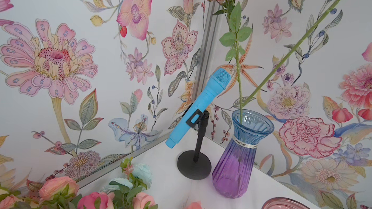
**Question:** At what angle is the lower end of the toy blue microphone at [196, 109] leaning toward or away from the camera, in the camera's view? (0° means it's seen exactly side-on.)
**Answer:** 5 deg away from the camera

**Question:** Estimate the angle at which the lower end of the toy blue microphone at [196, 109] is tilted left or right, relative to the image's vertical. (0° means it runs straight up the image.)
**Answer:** 38 deg left

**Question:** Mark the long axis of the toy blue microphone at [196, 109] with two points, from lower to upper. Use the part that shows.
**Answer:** [168, 146] and [226, 71]

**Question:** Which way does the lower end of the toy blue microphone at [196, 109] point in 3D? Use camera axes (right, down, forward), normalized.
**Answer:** [-0.63, 0.77, 0.10]

